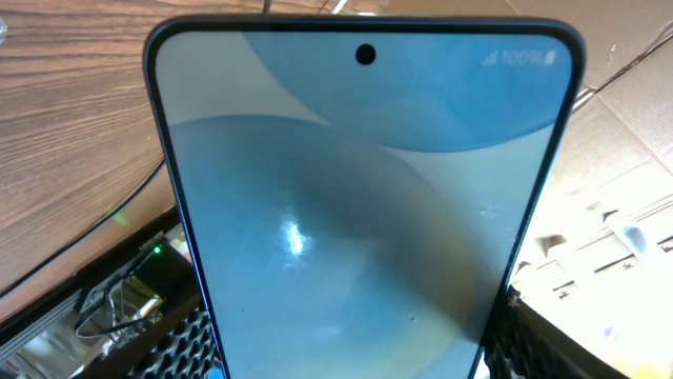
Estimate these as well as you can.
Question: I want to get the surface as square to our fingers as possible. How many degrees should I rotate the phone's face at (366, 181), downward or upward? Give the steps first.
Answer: Normal (right, down, forward): (-0.04, 0.46, -0.89)
Fingers: (0.01, -0.44, 0.90)
Result: Turn it 1° upward

